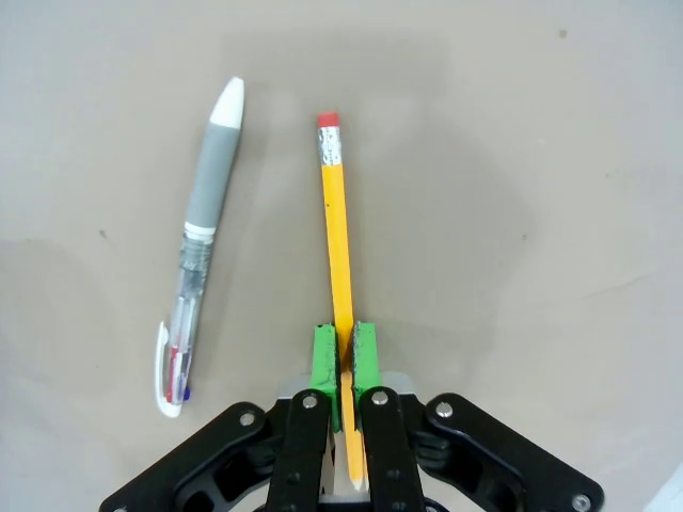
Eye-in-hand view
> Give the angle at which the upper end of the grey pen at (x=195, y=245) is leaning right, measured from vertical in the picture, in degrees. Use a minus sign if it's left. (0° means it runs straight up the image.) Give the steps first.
Ends: upper (x=241, y=78); lower (x=168, y=416)
Result: 12
